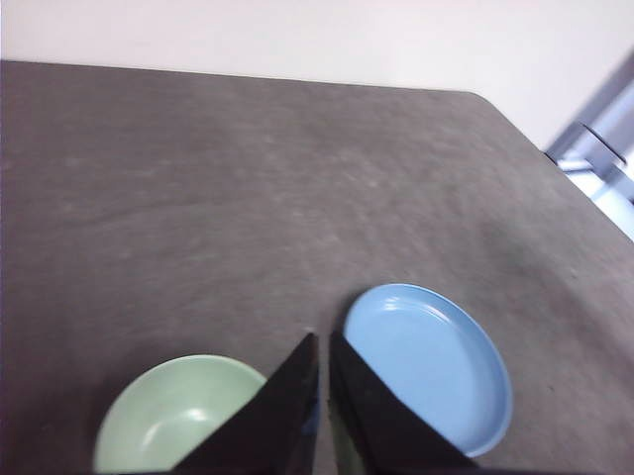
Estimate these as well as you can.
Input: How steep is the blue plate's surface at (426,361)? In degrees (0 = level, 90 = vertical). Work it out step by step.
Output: Normal (right, down, forward): [0.34, -0.64, -0.69]
Up: [0.35, -0.65, -0.67]
Result: 1°.
